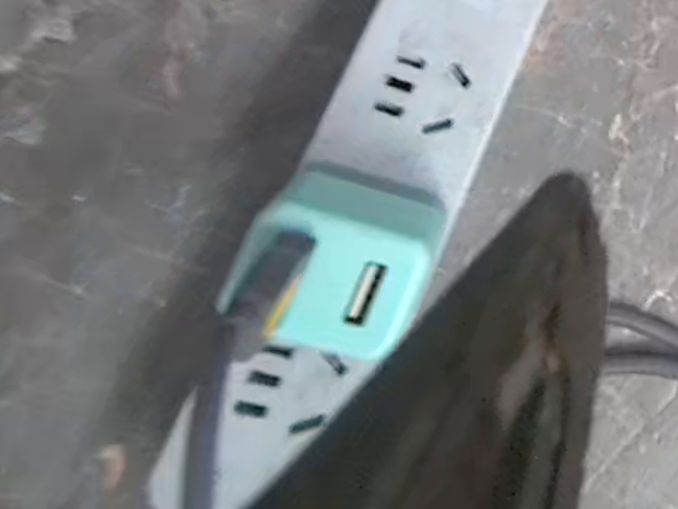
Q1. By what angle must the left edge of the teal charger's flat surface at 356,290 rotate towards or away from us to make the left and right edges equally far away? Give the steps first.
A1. Normal (right, down, forward): x=-0.09, y=0.29, z=-0.95
Result: Turn it towards us by 4 degrees

